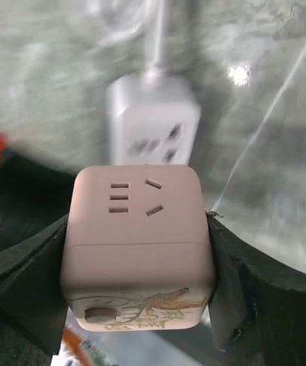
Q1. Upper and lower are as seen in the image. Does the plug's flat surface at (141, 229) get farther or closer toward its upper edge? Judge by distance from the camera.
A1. Farther

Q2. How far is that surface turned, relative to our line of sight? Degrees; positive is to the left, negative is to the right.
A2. 2

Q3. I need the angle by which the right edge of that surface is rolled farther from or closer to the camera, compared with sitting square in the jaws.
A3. 0 degrees

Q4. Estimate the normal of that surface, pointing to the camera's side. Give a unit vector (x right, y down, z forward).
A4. [0.00, -0.63, -0.78]

